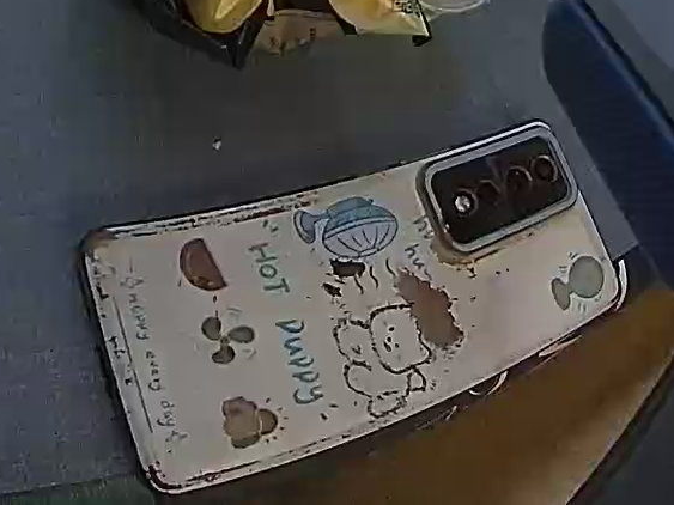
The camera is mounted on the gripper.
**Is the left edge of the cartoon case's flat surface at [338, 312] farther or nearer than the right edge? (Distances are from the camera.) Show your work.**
Normal (right, down, forward): x=0.42, y=-0.19, z=-0.89
Result: nearer

